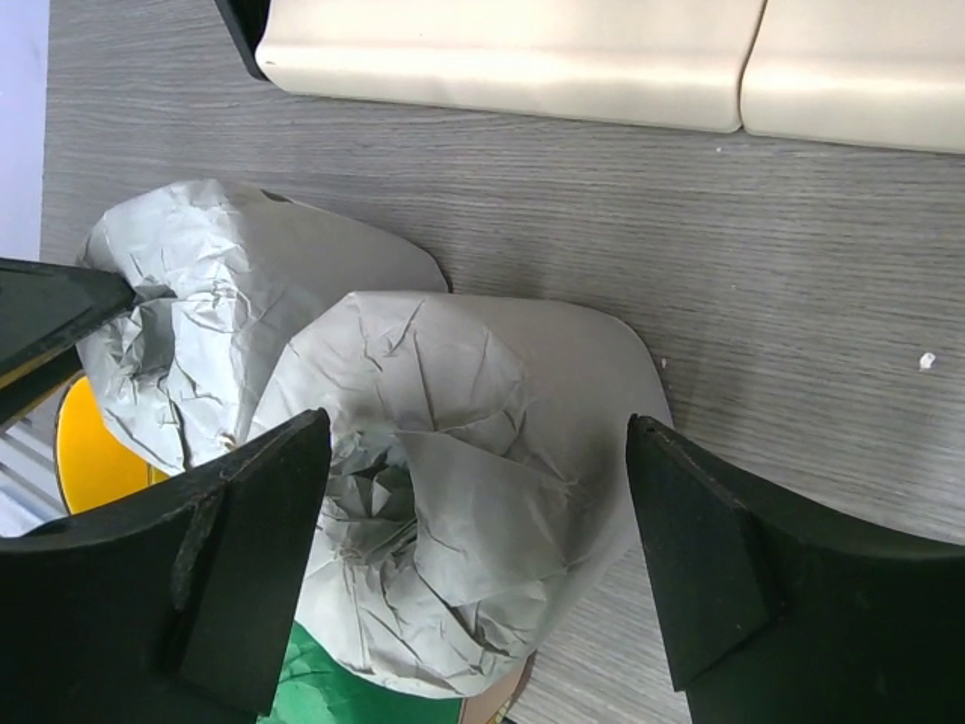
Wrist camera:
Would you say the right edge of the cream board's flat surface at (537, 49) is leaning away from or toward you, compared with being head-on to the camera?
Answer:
toward
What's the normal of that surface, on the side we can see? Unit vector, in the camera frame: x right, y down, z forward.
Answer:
[-0.51, 0.07, -0.86]
